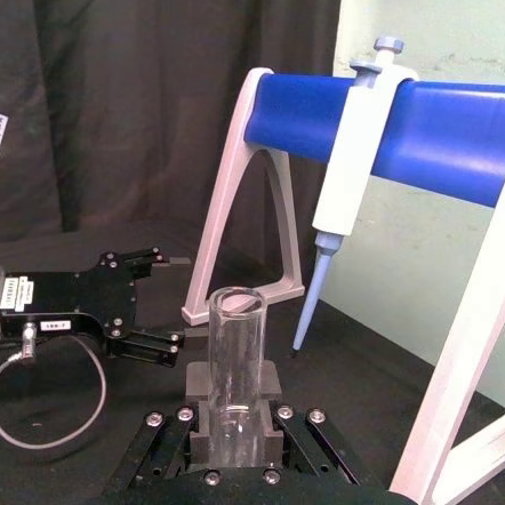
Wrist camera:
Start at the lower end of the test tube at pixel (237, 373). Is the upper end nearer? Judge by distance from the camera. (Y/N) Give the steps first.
Ends: upper (239, 287); lower (234, 468)
Axis, lower to upper (right, down, forward): [0.04, -0.97, -0.26]
Result: Y
